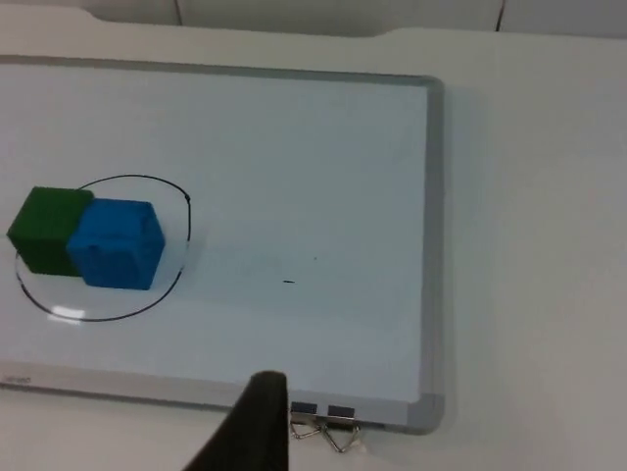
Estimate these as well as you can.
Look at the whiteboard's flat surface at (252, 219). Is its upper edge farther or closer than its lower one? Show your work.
Normal (right, down, forward): x=-0.04, y=-0.66, z=-0.75
Result: Farther
